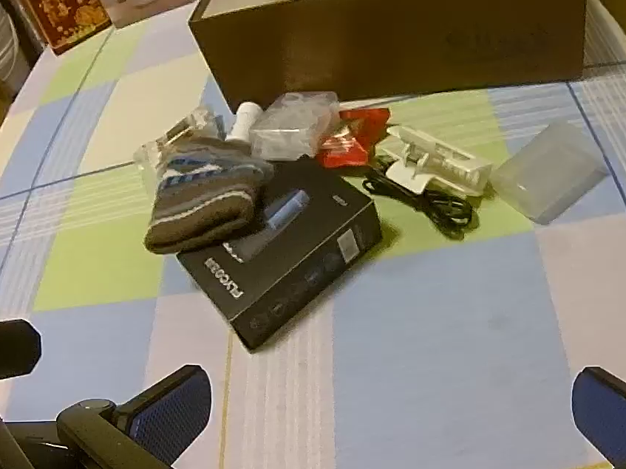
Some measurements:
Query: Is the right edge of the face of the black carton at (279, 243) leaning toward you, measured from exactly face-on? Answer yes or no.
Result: Yes
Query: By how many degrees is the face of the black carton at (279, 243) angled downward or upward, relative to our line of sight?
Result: 37° upward
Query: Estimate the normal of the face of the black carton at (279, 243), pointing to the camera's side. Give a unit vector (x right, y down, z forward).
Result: [-0.27, -0.59, -0.76]
